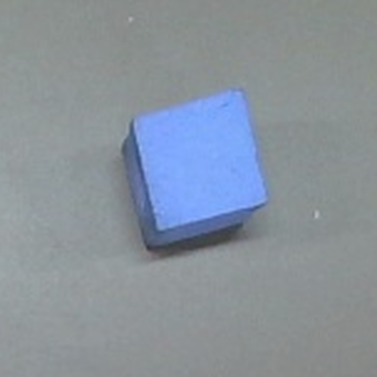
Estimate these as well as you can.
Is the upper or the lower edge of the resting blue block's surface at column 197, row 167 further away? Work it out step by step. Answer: Normal (right, down, forward): x=0.11, y=-0.17, z=-0.98
Result: The upper edge.
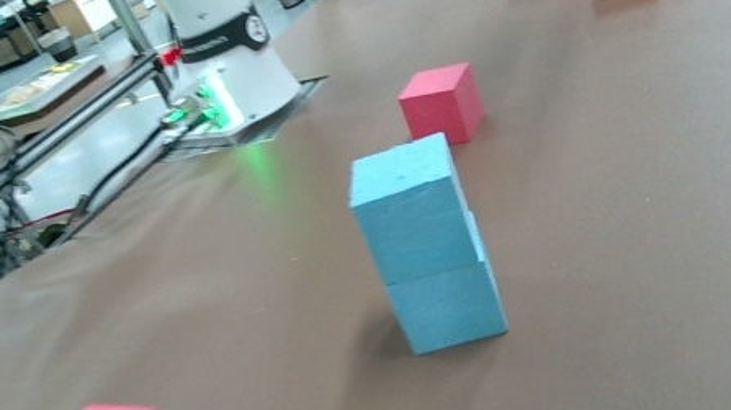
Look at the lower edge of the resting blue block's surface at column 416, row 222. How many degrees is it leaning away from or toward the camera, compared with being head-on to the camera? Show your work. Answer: Normal (right, down, forward): x=0.00, y=0.54, z=-0.84
Result: 34 degrees away from the camera.
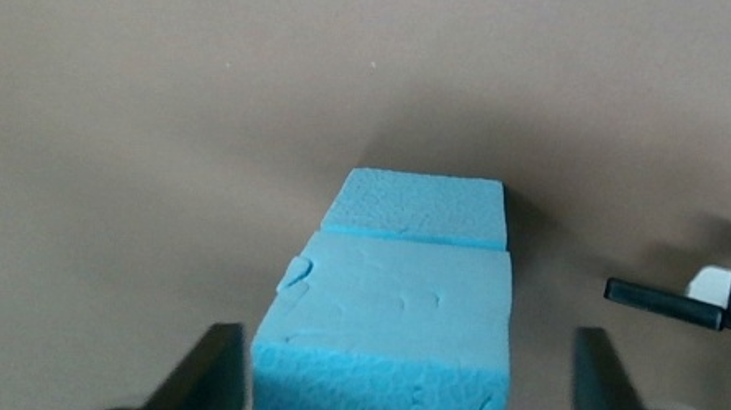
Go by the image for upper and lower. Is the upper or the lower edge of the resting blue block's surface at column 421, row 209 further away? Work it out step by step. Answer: Normal (right, down, forward): x=0.05, y=-0.93, z=-0.37
Result: The upper edge.
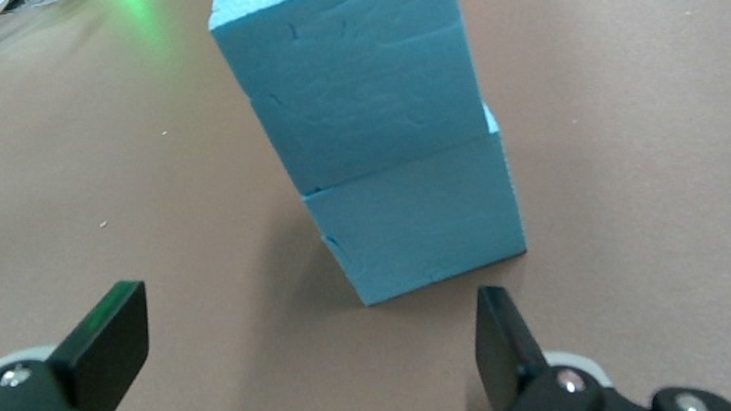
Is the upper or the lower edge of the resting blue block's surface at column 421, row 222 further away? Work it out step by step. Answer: Normal (right, down, forward): x=0.15, y=0.70, z=-0.70
Result: The lower edge.
